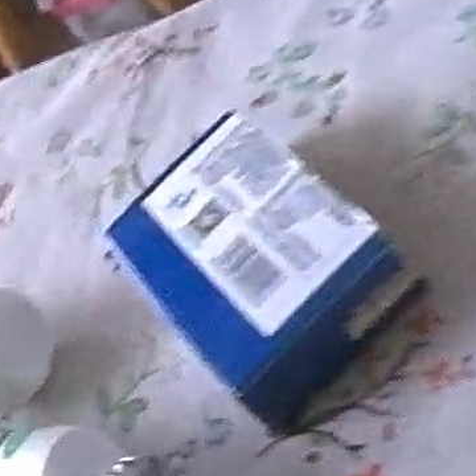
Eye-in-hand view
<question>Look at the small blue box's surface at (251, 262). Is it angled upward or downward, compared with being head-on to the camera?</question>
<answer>upward</answer>
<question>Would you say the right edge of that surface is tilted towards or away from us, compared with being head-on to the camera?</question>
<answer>towards us</answer>
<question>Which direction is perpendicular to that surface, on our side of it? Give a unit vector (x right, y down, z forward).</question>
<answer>x=-0.52, y=-0.55, z=-0.65</answer>
